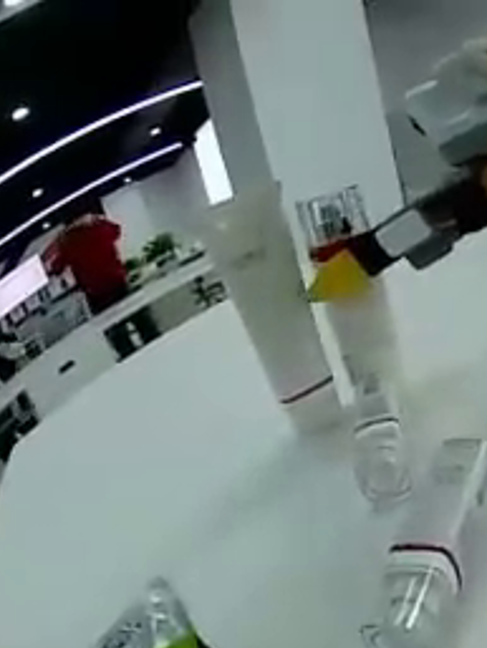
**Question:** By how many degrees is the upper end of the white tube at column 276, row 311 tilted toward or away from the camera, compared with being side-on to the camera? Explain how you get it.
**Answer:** Ends: upper column 233, row 195; lower column 323, row 429
Axis, lower to upper (right, down, forward): x=-0.41, y=-0.90, z=-0.17
Result: Toward the camera by 11°.

